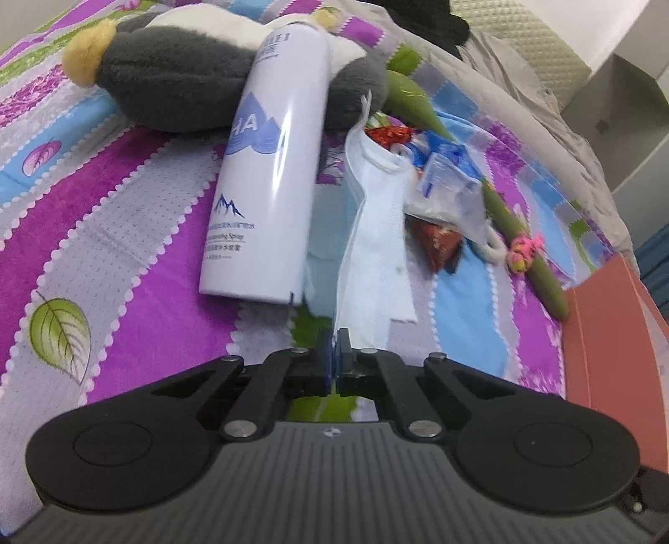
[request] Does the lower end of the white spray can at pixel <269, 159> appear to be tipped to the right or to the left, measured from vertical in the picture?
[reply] To the left
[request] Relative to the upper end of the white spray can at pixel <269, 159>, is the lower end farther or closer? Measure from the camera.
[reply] Closer
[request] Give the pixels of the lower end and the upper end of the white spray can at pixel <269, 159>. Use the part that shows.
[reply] <252, 300> and <296, 21>
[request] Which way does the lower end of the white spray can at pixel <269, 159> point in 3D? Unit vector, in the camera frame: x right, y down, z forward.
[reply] x=-0.05, y=0.99, z=-0.16
